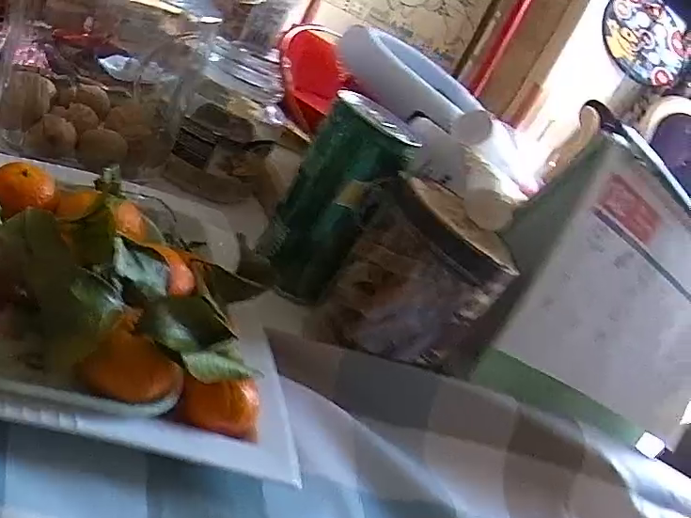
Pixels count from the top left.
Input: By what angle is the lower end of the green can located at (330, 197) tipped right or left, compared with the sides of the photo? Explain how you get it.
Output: Ends: lower (281, 293); upper (375, 103)
Result: left by 26 degrees
